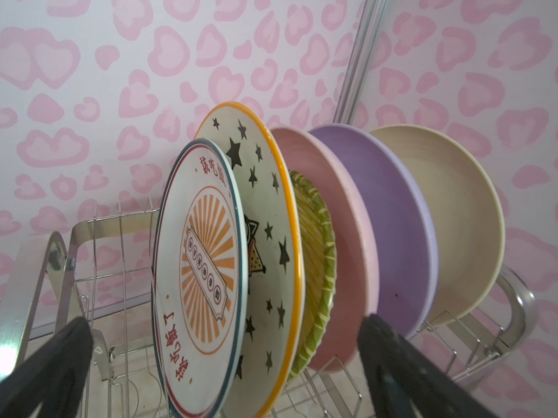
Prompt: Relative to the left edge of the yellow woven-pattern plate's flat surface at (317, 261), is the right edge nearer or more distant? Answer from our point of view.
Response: Nearer

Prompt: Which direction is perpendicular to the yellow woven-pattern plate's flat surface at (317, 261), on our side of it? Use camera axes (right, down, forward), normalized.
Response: [-0.47, -0.23, -0.85]

